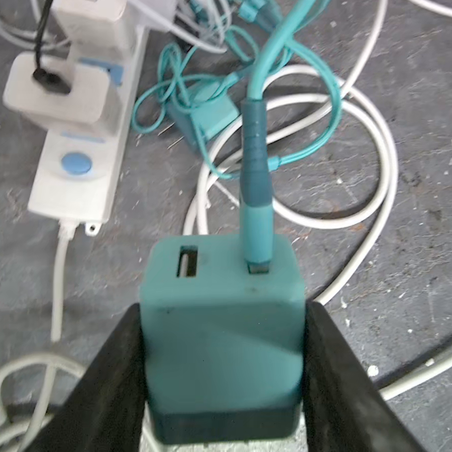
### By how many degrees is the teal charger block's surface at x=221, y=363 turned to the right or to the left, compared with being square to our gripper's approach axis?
1 degree right

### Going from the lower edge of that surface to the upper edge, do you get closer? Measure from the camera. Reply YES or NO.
YES

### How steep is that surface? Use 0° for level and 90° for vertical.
25 degrees

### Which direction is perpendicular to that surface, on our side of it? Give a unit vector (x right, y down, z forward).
[0.02, 0.42, -0.91]

